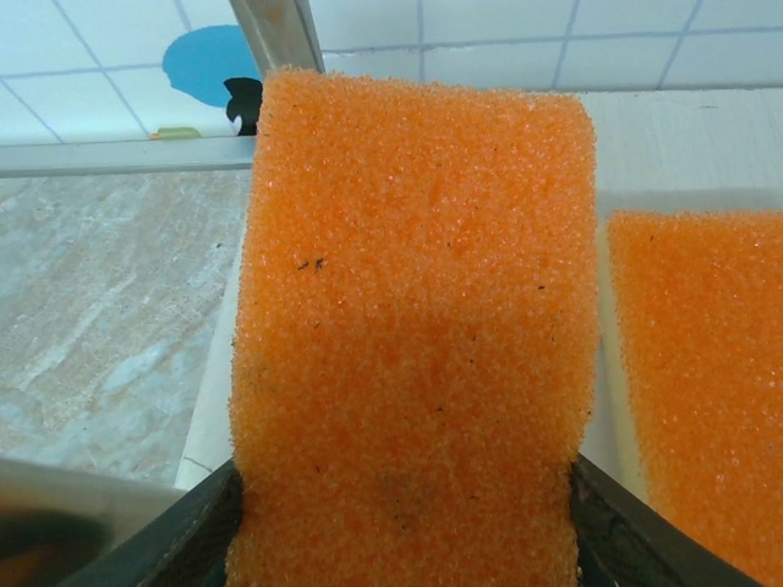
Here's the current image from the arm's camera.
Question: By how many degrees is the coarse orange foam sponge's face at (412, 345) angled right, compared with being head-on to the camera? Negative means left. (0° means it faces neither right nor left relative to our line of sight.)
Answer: 5

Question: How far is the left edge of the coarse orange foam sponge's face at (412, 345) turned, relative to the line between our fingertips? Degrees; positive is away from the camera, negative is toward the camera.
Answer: -4

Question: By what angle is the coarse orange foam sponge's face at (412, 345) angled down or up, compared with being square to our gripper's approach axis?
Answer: Up by 37°

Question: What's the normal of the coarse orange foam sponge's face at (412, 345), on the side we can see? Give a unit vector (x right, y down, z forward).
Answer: [0.04, -0.19, -0.98]

